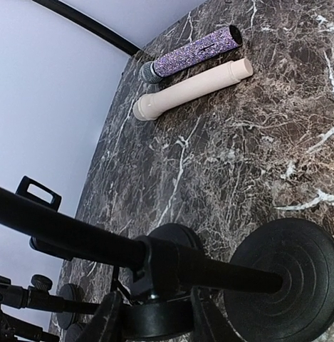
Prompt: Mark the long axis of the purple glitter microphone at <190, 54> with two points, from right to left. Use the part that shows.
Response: <239, 31> and <143, 79>

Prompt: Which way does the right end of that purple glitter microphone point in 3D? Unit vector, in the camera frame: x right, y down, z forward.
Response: [0.63, -0.02, -0.77]

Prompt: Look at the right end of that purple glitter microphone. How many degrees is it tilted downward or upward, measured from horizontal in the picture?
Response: 26° up

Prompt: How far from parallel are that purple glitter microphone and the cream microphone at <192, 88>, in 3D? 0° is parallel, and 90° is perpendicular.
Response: 6°

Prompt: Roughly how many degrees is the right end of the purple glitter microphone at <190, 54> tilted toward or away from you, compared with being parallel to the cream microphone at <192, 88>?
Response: 6° toward

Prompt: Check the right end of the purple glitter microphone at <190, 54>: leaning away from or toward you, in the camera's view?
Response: Toward

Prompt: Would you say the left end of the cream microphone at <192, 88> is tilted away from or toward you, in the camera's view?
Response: Away

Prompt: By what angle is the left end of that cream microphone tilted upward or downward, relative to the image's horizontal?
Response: 23° down

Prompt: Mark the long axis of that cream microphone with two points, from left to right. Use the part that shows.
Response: <134, 114> and <251, 65>

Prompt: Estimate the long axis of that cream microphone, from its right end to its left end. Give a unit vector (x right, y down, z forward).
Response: [-0.69, 0.10, 0.72]

